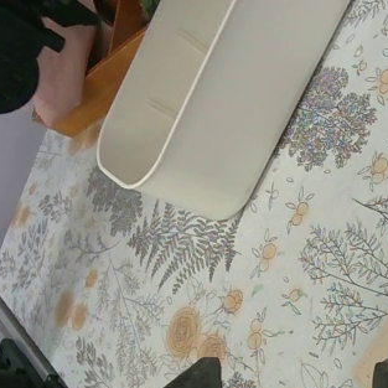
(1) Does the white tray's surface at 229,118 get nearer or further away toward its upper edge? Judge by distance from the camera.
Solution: nearer
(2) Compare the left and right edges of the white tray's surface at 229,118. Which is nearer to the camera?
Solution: left
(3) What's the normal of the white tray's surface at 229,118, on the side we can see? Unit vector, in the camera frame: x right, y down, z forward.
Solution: (0.49, 0.30, -0.82)
